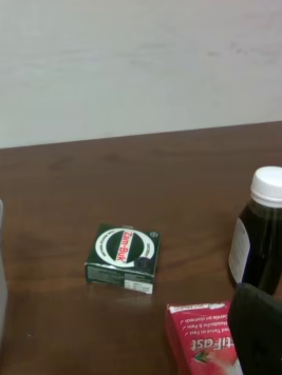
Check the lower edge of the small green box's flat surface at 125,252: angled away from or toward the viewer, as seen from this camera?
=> toward
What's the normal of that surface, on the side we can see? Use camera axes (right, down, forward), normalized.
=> (0.06, -0.81, -0.59)
